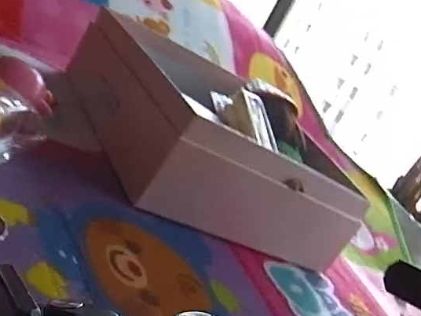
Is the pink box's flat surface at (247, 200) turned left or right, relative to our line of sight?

right

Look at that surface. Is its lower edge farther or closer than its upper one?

farther

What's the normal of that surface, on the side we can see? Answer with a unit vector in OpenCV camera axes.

(0.46, 0.45, -0.77)

